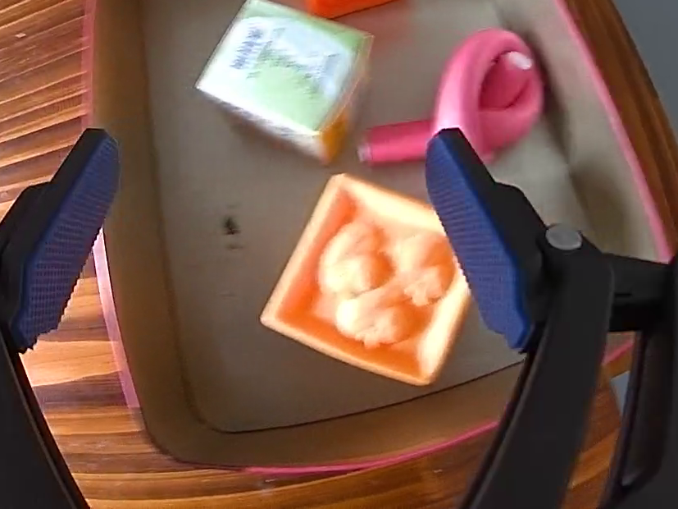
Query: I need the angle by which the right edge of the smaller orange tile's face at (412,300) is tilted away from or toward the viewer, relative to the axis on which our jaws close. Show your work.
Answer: Normal (right, down, forward): x=-0.04, y=-0.12, z=-0.99
Line between the fingertips: x=0.99, y=-0.03, z=0.14
Result: Toward by 10 deg
